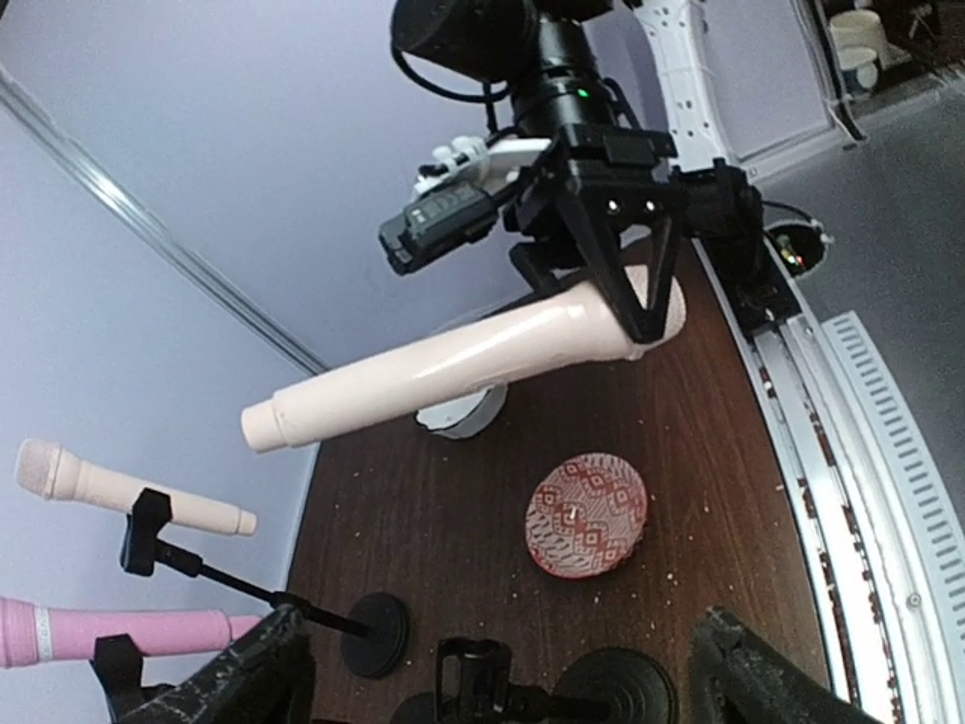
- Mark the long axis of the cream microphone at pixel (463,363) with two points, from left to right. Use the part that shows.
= (243,432) and (683,297)
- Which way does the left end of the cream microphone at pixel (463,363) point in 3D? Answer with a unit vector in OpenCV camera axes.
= x=-0.96, y=0.29, z=0.04
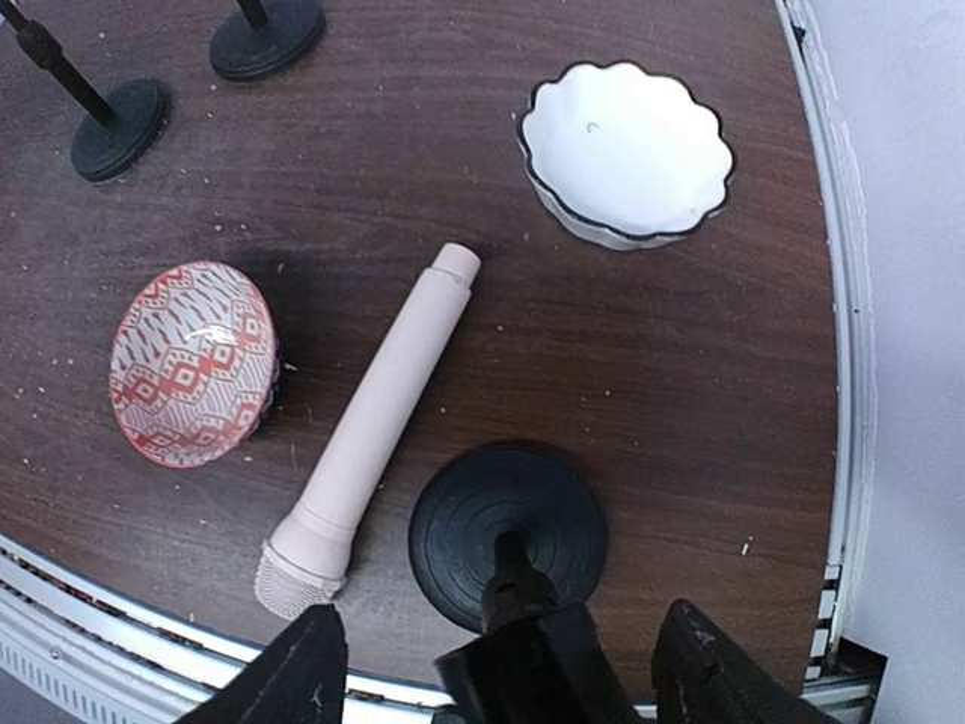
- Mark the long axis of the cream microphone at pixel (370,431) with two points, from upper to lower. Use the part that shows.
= (465,248) and (282,617)
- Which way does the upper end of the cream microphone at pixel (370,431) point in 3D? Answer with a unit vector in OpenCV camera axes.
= x=0.42, y=-0.87, z=0.24
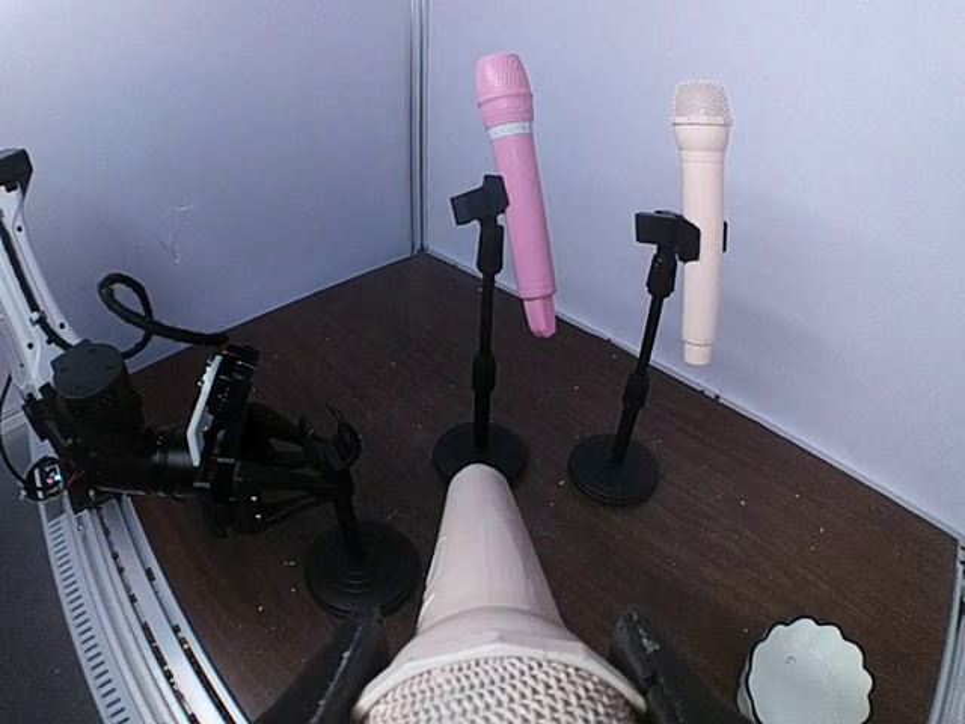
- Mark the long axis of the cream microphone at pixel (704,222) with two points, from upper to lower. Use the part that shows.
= (697,80) and (700,365)
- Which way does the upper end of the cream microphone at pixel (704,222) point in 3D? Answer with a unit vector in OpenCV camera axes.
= x=-0.12, y=-0.90, z=-0.42
